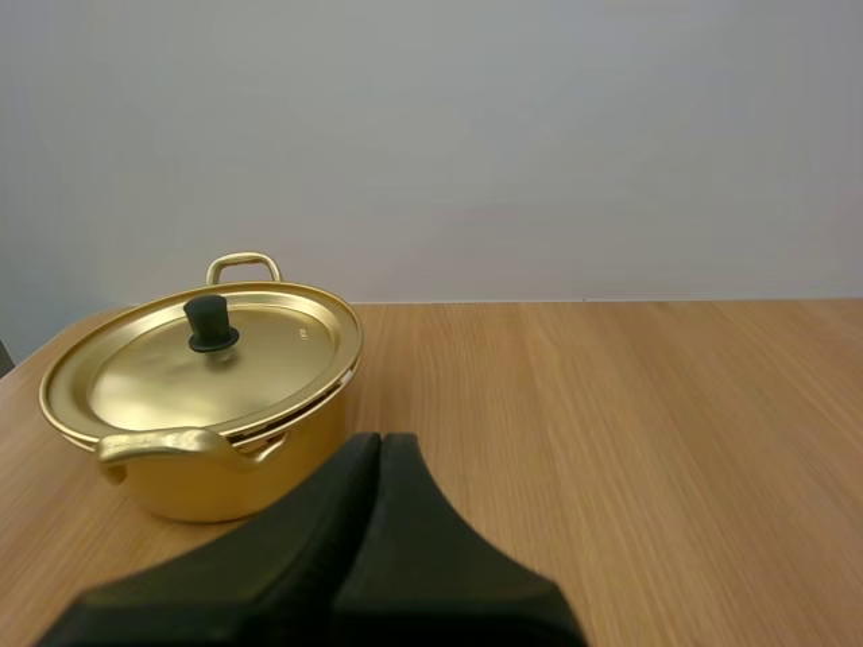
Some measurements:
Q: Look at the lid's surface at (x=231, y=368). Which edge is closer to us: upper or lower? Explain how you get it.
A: Normal (right, down, forward): x=-0.03, y=-0.87, z=-0.49
Result: the lower edge
